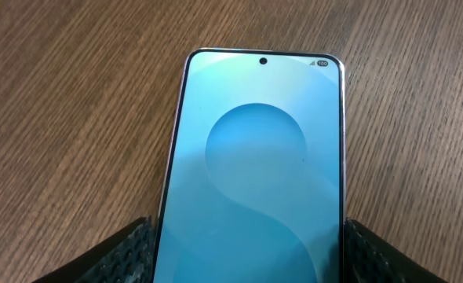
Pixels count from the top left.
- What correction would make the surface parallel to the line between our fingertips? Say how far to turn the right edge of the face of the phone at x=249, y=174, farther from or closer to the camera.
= turn it farther from the camera by 3°
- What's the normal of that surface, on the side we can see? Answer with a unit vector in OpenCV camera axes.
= x=-0.11, y=-0.26, z=-0.96
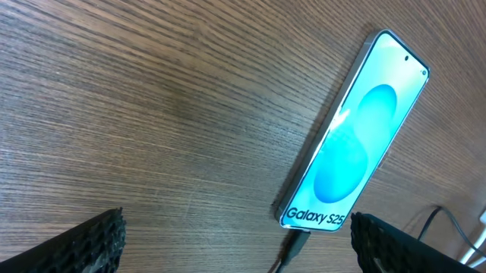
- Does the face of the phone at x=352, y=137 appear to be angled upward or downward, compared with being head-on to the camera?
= downward
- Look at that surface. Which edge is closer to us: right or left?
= the left edge
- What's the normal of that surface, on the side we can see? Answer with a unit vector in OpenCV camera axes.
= x=0.39, y=0.36, z=-0.85
